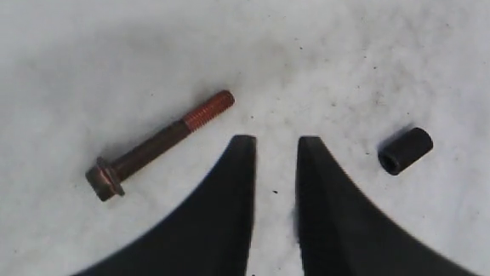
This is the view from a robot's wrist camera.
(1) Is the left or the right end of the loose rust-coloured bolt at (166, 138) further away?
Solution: Right
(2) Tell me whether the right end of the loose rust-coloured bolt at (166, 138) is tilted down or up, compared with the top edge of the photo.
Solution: Up
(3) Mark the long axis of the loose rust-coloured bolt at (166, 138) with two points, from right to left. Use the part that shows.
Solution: (232, 94) and (92, 188)
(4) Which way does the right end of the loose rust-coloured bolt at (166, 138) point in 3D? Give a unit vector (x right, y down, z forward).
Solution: x=0.74, y=-0.55, z=0.39
